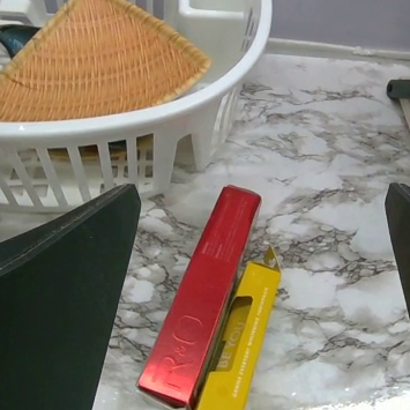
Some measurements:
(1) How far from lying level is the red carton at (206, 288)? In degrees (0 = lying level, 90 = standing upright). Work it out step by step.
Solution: Ends: upper (244, 189); lower (161, 404)
Axis, lower to upper (right, down, forward): (0.35, -0.81, 0.48)
Up: (0.05, -0.51, -0.86)
Result: 1°
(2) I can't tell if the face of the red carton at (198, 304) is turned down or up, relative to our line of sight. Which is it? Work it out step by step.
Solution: Normal (right, down, forward): (0.04, -0.49, -0.87)
Result: up
